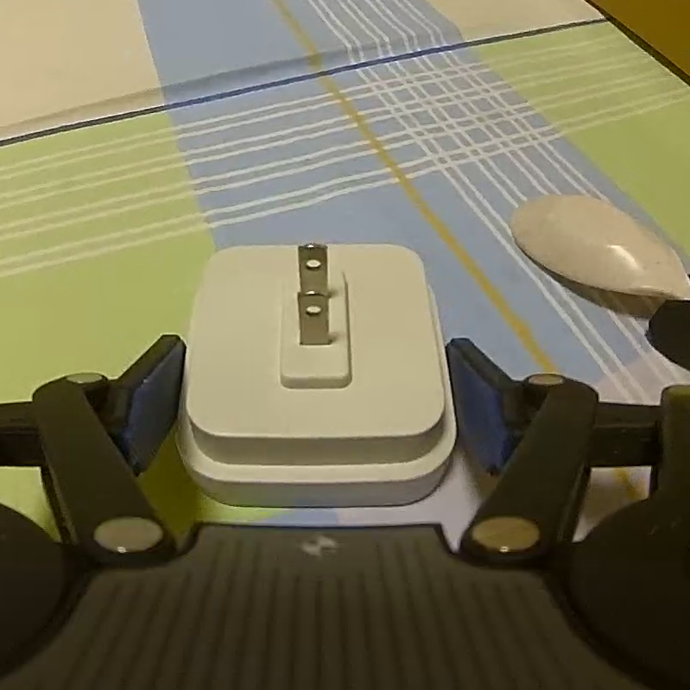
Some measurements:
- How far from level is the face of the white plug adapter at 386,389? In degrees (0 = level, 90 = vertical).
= 2 degrees
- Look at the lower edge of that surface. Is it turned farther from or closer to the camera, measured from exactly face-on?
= closer to the camera
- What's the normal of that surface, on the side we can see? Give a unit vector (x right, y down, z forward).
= (0.03, -0.56, -0.83)
